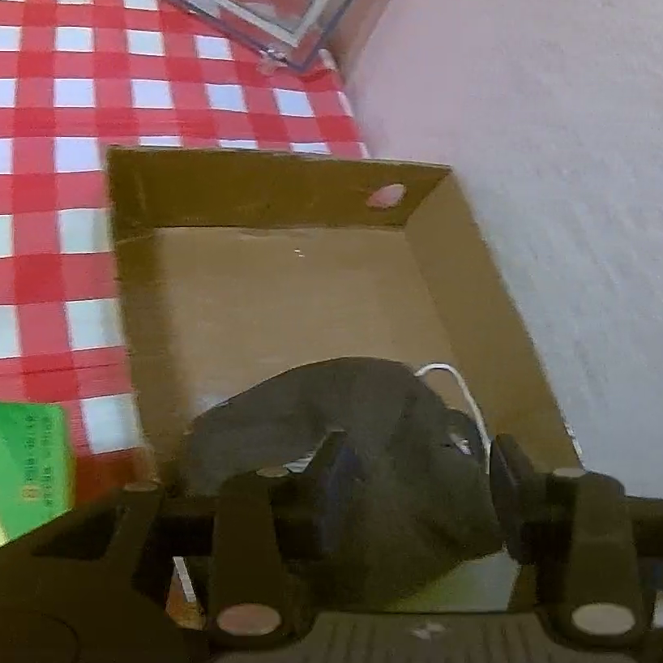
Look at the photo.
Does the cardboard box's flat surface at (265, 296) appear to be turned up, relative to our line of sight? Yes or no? yes
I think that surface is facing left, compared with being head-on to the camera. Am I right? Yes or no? no
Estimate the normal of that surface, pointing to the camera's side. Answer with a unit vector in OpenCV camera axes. x=0.41, y=-0.43, z=-0.80
